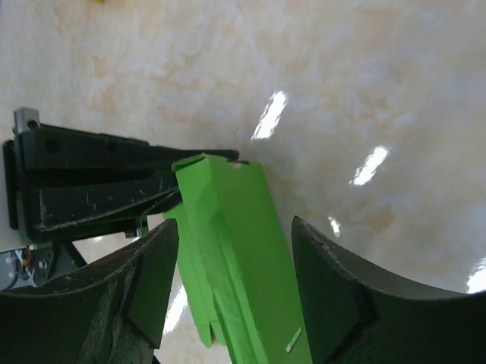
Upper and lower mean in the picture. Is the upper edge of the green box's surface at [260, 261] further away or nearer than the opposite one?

Further away.

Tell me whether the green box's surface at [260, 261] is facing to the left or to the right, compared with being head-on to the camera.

Right.

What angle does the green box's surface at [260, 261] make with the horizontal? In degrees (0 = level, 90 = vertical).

85°.

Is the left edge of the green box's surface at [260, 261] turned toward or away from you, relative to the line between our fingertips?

Toward.

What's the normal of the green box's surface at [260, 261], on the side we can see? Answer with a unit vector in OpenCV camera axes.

(0.82, -0.32, -0.47)

